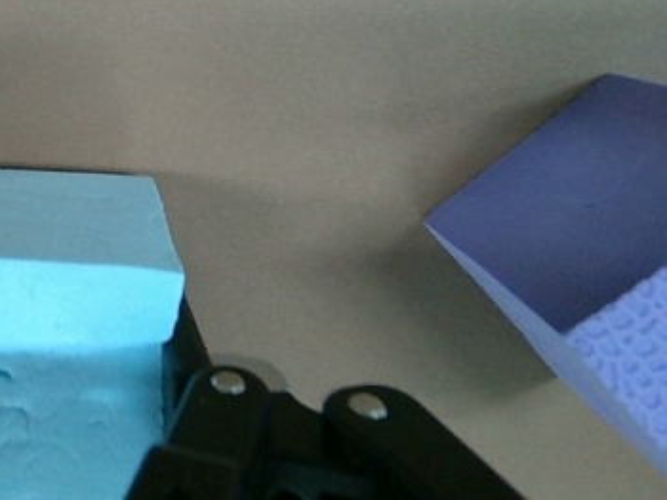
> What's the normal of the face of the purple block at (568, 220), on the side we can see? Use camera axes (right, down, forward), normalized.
x=-0.56, y=-0.66, z=-0.50
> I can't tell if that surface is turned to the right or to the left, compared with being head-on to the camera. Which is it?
Left.
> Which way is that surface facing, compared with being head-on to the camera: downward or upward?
Up.
